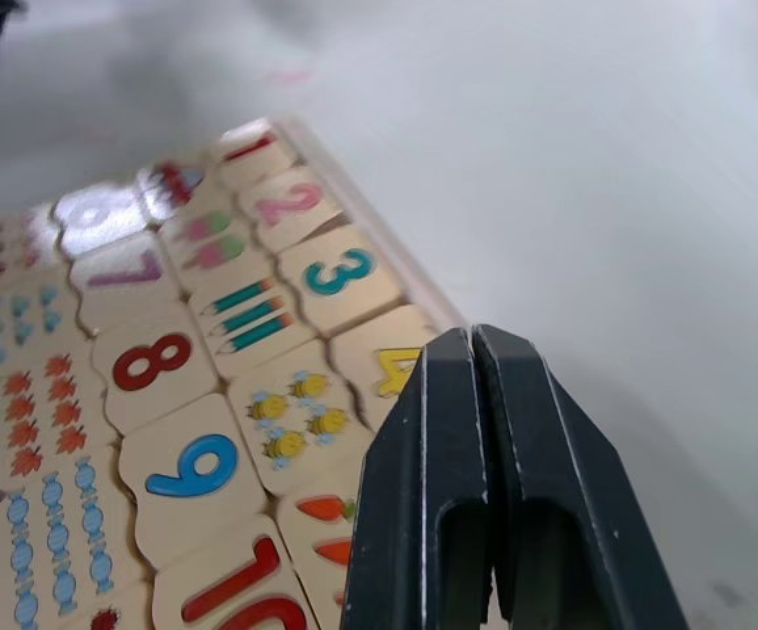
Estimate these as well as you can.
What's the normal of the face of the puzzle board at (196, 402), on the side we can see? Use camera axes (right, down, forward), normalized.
x=-0.11, y=-0.59, z=-0.80
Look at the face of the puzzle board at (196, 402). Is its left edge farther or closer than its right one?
farther
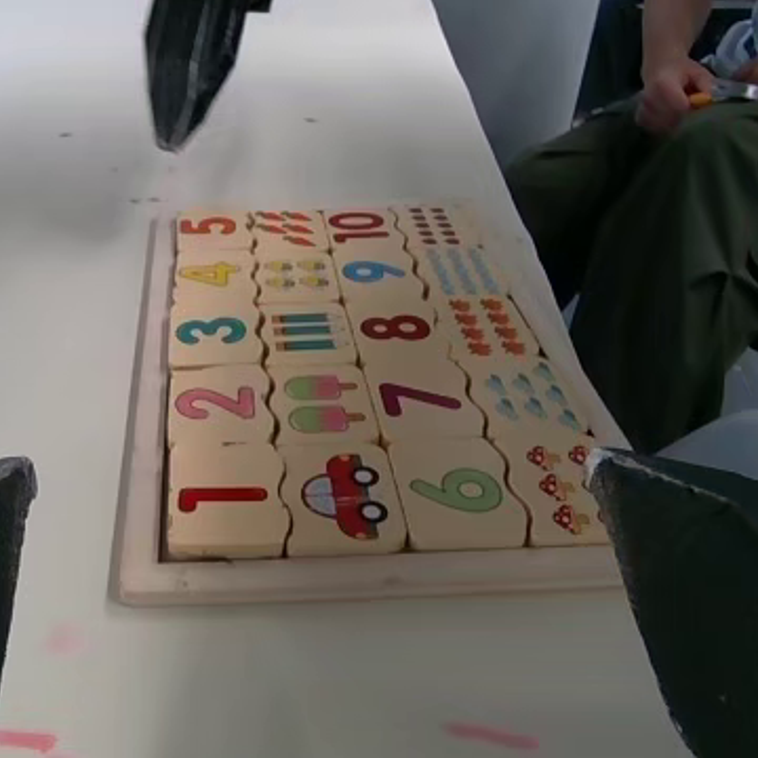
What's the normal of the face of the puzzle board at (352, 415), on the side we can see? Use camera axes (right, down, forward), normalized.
x=0.08, y=-0.81, z=-0.58
